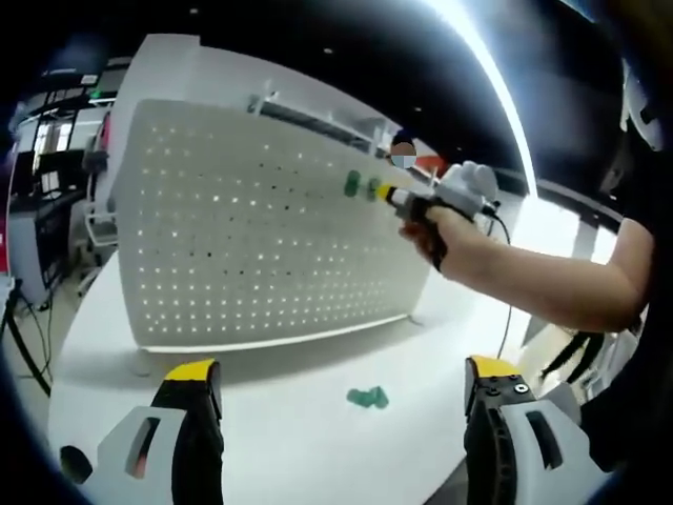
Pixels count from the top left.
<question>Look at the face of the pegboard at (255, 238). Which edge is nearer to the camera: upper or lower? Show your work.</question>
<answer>Normal (right, down, forward): (0.55, 0.37, -0.75)
Result: Upper</answer>
